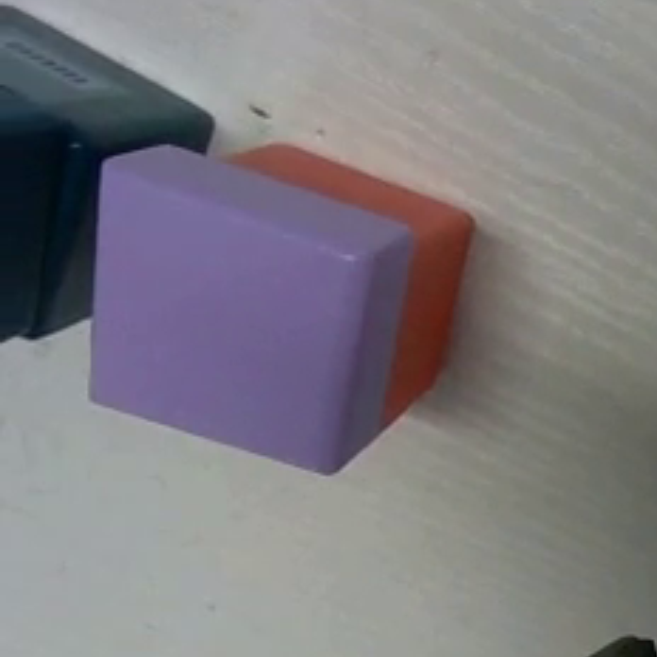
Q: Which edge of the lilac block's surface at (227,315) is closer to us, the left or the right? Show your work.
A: Normal (right, down, forward): [-0.41, 0.25, -0.88]
Result: the right edge
